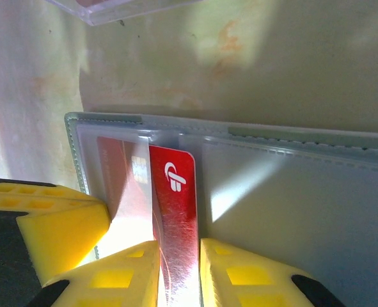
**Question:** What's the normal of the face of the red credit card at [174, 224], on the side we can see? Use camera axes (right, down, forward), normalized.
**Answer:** (-0.58, 0.28, -0.76)

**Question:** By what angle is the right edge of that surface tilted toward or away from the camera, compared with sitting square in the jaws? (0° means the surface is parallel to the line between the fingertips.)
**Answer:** 39° toward the camera.

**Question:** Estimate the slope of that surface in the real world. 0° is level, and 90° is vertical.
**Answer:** 3°.

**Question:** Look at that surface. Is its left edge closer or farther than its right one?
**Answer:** Farther.

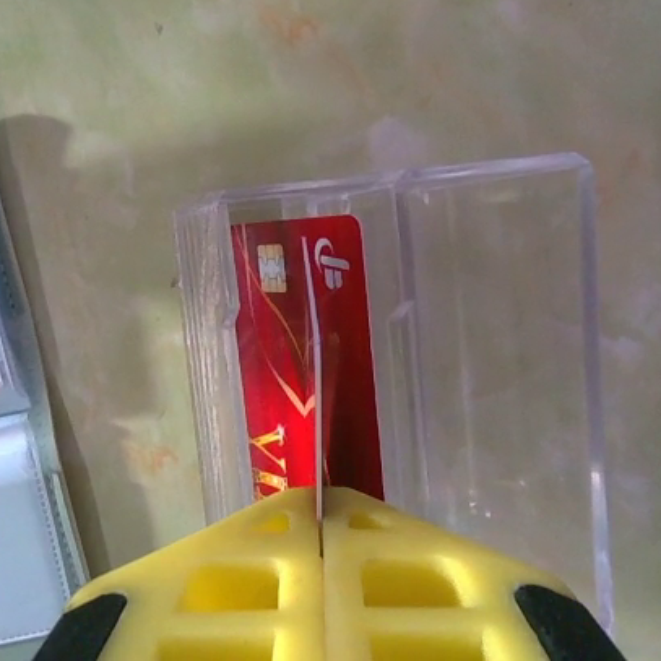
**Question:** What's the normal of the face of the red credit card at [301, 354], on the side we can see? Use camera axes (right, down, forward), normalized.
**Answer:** (-0.63, 0.16, -0.76)

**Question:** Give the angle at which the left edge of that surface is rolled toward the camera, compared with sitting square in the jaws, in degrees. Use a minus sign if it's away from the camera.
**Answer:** -41

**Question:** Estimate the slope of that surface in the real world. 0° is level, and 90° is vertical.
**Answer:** 43°.

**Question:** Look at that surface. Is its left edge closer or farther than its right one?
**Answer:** Farther.

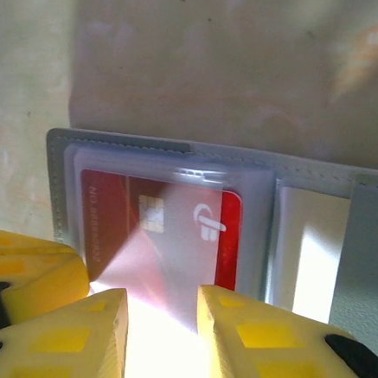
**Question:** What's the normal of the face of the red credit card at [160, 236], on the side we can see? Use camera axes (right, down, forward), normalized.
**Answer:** (-0.44, 0.27, -0.85)

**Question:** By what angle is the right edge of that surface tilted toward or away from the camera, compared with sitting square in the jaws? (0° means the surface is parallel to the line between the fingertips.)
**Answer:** 31° toward the camera.

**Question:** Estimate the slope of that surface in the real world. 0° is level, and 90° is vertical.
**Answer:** 0°.

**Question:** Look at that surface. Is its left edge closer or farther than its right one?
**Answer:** Farther.

